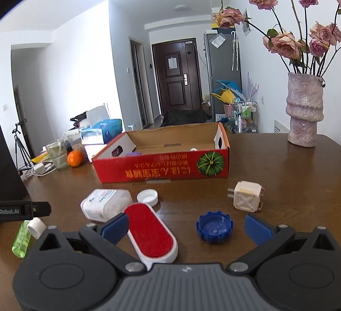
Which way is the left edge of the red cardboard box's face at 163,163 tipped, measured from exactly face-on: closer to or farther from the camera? farther from the camera
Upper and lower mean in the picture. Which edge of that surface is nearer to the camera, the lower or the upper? the upper edge
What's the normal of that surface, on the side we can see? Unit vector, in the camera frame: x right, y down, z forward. x=-0.15, y=0.47, z=-0.87
